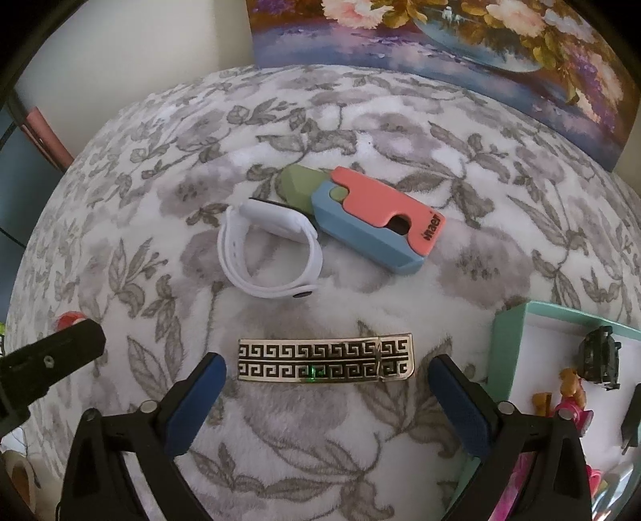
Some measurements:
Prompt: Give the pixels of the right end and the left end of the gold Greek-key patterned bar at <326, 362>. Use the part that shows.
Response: <415, 359> and <237, 358>

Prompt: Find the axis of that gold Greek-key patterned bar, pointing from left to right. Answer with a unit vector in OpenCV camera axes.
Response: (0.98, -0.06, -0.18)

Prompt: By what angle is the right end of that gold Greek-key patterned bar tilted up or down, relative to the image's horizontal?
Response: 0 degrees.

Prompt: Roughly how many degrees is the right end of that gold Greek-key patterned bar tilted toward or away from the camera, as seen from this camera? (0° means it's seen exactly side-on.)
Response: 11 degrees toward.

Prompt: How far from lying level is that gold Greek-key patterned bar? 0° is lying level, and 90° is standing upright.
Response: 4 degrees.

